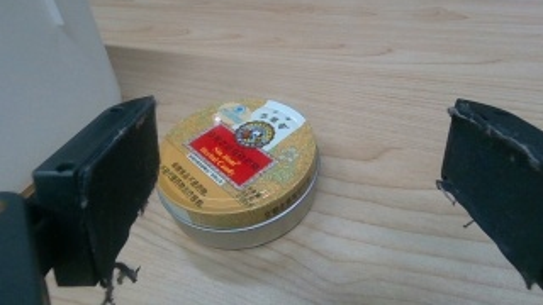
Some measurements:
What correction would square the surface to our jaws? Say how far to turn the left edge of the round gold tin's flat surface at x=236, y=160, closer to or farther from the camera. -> Turn it closer to the camera by 7 deg
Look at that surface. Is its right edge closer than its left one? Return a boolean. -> True
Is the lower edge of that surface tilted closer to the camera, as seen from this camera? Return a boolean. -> True
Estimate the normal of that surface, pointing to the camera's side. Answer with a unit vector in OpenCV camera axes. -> x=-0.09, y=-0.71, z=-0.70
